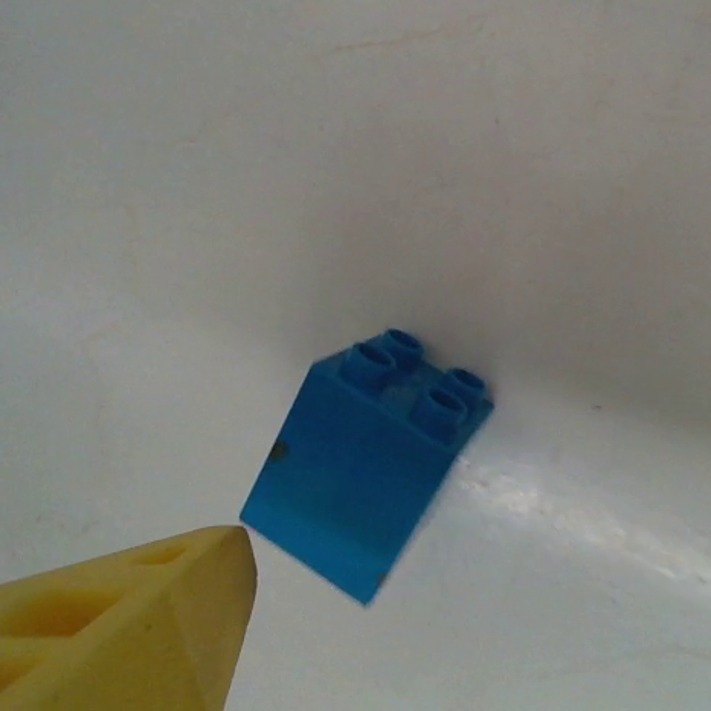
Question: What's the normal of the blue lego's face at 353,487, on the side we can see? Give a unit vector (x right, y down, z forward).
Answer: x=-0.43, y=0.19, z=-0.88

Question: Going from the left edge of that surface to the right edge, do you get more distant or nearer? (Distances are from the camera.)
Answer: Nearer

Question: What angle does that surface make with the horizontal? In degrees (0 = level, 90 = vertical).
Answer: 1°

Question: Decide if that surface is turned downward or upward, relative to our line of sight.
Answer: Down

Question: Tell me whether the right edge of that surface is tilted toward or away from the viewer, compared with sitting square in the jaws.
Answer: Toward

